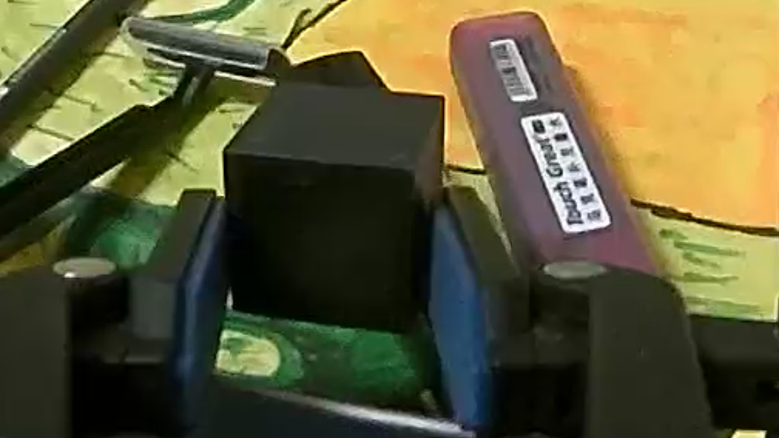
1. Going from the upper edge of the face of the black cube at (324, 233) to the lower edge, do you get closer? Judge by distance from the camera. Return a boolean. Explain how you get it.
Normal (right, down, forward): (-0.15, 0.40, -0.91)
Result: False
